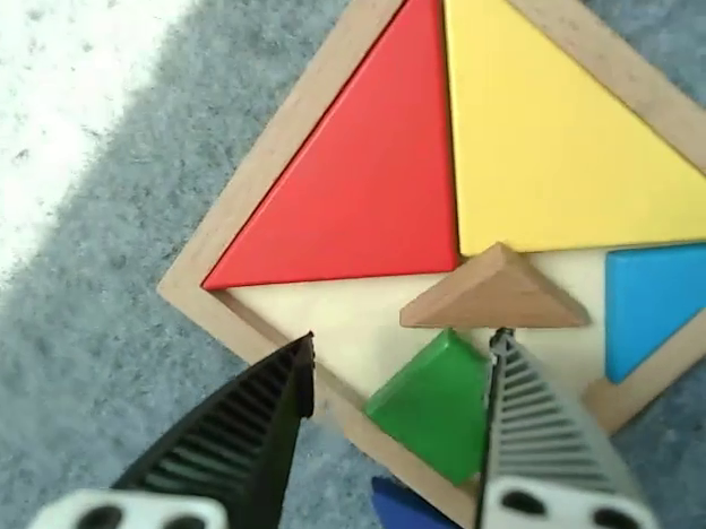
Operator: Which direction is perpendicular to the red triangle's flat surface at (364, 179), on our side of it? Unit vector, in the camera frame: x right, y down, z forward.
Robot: x=-0.15, y=0.23, z=-0.96
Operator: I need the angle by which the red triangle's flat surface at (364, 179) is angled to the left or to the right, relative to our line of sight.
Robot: 7 degrees to the left
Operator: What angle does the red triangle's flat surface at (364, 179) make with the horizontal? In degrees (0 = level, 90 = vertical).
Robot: 2 degrees
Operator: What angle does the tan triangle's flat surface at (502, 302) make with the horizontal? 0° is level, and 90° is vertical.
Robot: 25 degrees
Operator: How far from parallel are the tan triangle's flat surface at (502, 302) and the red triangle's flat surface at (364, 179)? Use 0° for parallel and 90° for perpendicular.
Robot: 27 degrees
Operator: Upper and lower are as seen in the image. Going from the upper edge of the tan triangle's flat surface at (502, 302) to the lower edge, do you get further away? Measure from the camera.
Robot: yes
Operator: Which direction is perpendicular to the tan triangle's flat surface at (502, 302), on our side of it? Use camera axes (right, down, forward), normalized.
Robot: x=-0.08, y=0.64, z=-0.76
